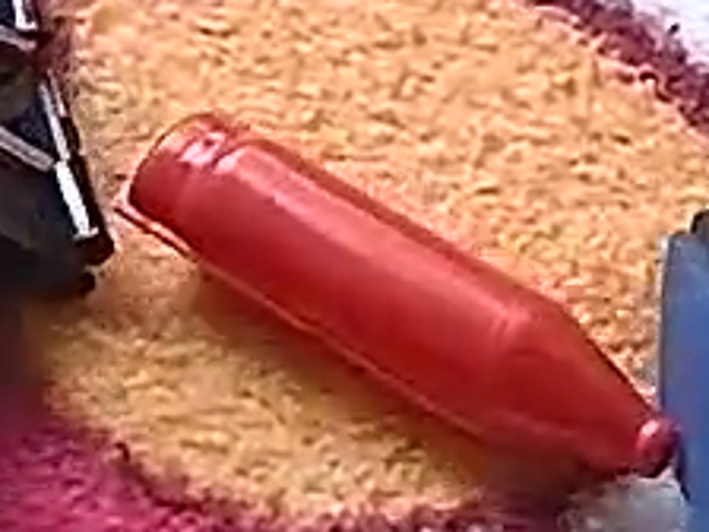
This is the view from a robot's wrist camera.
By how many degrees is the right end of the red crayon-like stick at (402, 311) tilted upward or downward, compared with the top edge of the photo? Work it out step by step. Ends: right (662, 465); left (144, 152)
Result: 31° downward.
